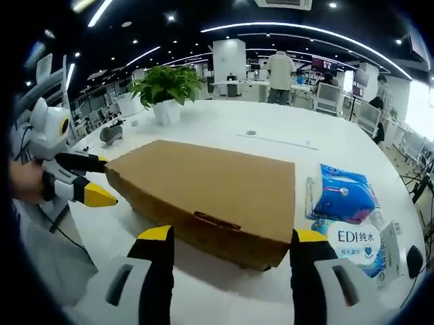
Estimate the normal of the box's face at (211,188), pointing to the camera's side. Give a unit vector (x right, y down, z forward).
[-0.03, -0.89, -0.45]

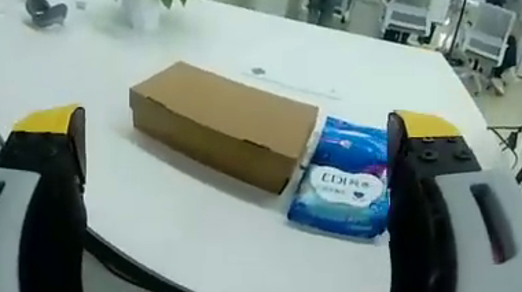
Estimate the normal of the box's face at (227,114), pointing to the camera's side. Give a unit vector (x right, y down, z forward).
[0.17, -0.73, -0.66]

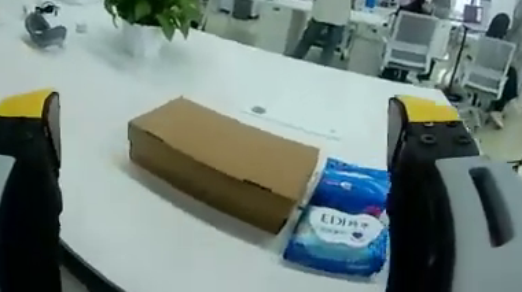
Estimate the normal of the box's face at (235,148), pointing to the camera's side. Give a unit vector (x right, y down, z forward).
[0.23, -0.80, -0.56]

